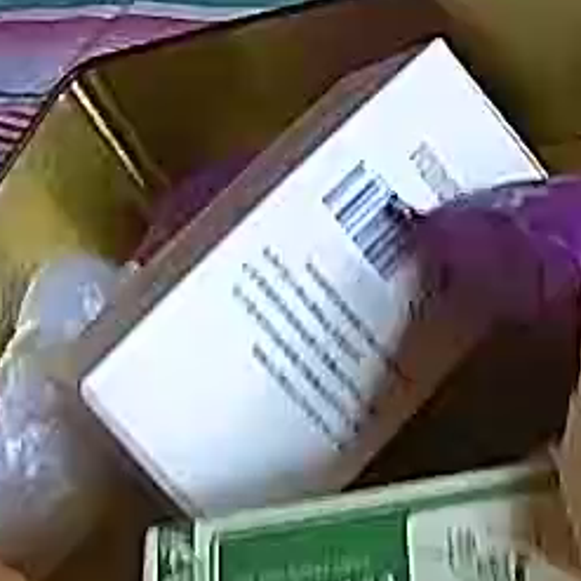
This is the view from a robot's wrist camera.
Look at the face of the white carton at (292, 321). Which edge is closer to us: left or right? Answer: left
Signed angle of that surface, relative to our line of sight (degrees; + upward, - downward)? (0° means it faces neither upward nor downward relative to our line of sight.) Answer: 0
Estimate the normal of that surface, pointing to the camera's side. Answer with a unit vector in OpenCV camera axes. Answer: (0.28, -0.02, -0.96)
